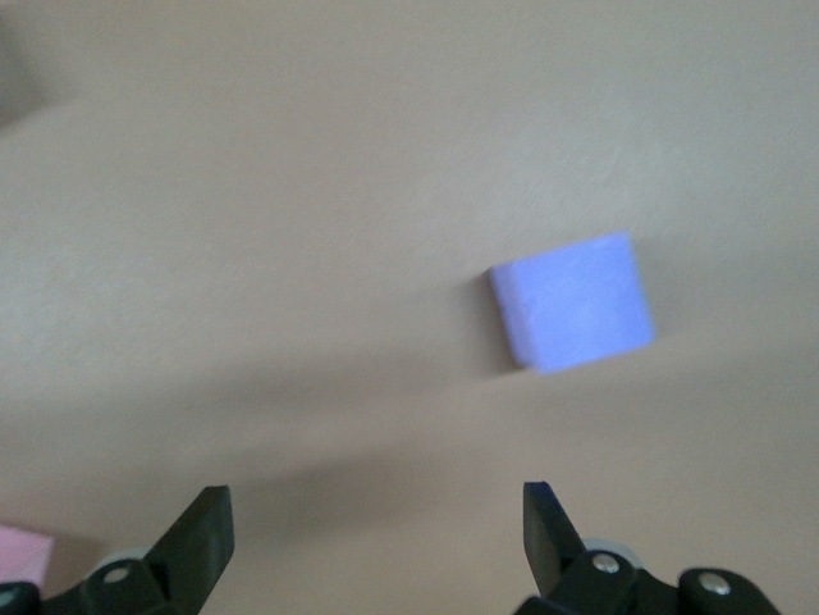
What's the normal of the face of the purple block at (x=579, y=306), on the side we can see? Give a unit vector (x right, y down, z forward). [-0.04, -0.01, -1.00]
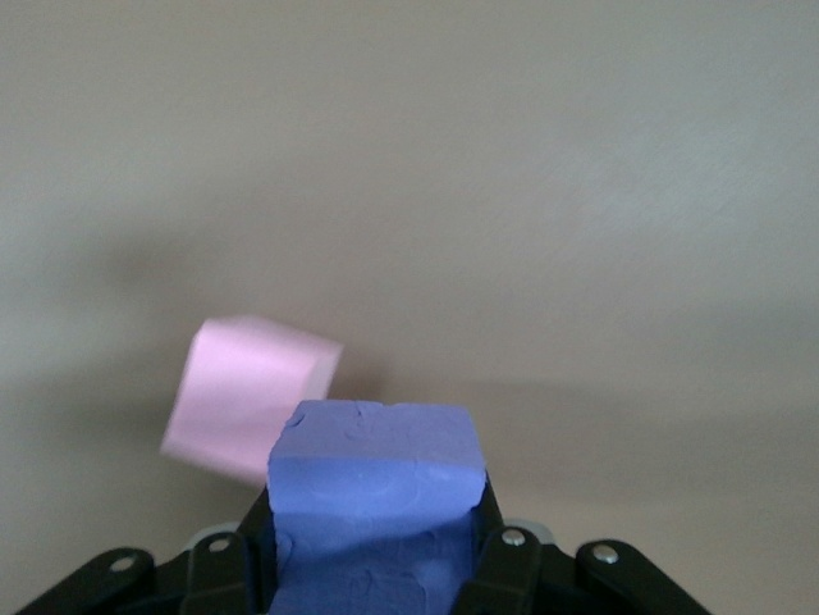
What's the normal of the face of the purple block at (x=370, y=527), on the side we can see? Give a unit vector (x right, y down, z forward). [0.02, -0.11, -0.99]
